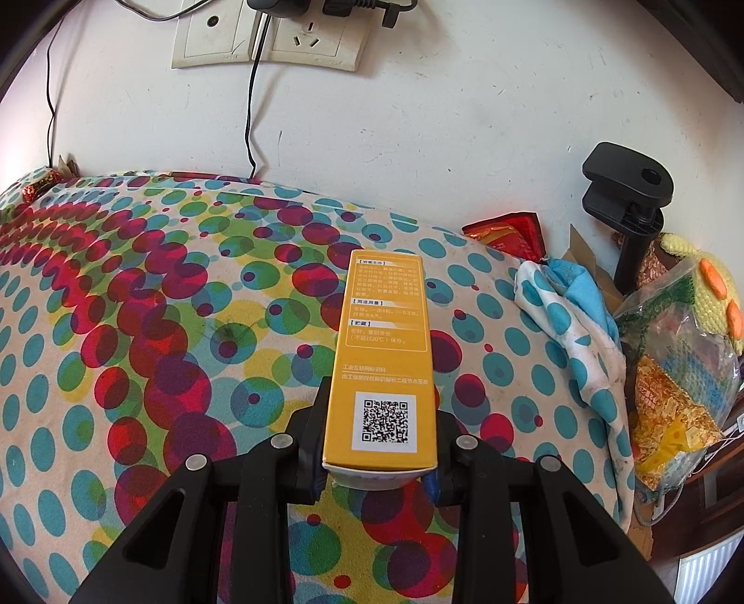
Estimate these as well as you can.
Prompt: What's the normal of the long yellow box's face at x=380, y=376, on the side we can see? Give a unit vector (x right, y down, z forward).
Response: [0.06, -0.67, -0.74]

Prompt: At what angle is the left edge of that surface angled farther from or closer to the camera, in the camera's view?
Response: 6° closer.

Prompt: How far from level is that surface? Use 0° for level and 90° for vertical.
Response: 11°.

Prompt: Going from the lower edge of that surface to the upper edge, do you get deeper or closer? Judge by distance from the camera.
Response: Deeper.

